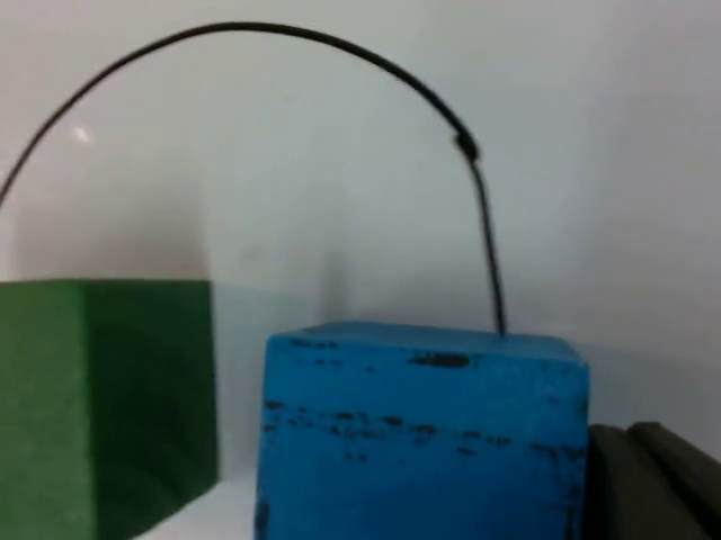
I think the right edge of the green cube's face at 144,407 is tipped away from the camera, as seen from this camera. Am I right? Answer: yep
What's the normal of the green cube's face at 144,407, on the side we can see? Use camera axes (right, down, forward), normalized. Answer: [0.97, -0.09, -0.24]
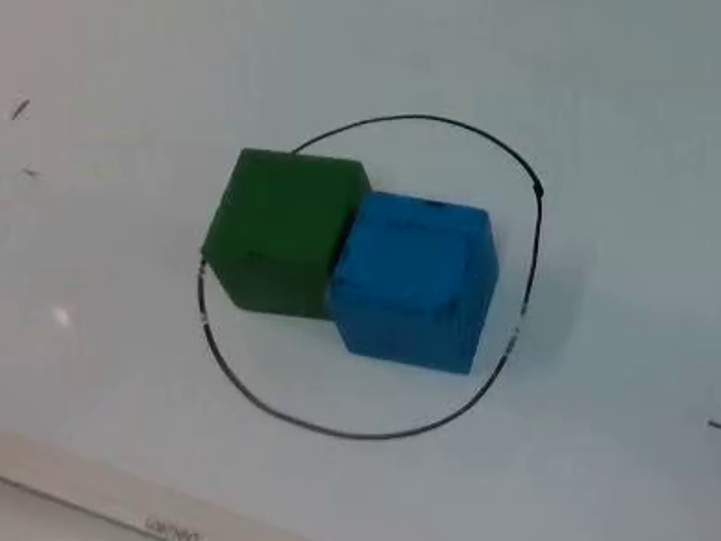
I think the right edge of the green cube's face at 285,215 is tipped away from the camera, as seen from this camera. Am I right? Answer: nope
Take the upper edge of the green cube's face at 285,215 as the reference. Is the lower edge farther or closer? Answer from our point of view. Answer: closer
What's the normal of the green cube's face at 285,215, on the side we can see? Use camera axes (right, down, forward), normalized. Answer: [-0.18, -0.49, -0.85]
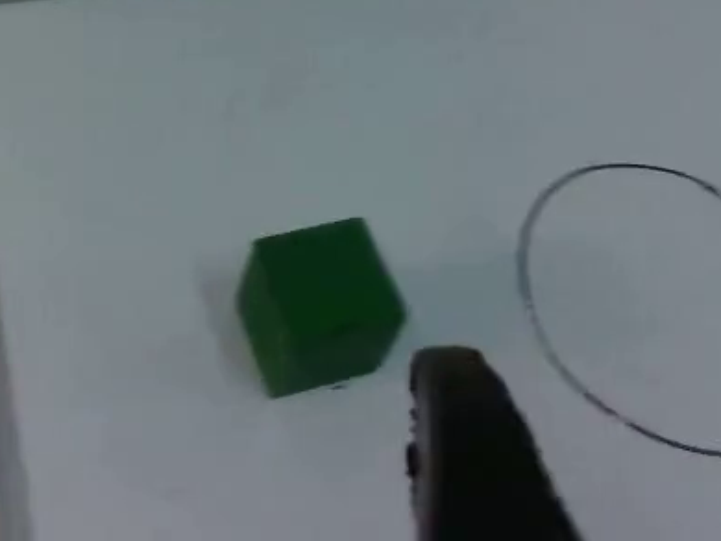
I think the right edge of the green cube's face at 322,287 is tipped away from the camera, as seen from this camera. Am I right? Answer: yep
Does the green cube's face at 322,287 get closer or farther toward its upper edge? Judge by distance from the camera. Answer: farther
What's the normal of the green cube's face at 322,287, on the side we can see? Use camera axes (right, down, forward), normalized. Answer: [0.21, -0.51, -0.83]
